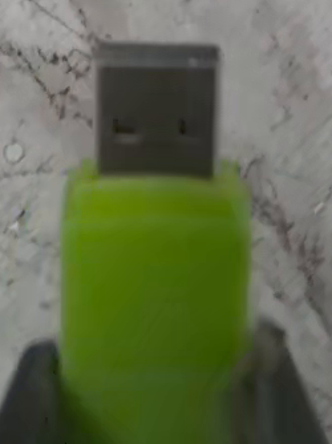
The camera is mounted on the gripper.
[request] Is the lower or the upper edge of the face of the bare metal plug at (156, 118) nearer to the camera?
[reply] upper
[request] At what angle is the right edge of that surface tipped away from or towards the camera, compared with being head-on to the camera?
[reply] towards by 3°
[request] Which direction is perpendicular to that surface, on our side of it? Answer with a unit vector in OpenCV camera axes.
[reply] (-0.04, 0.39, -0.92)
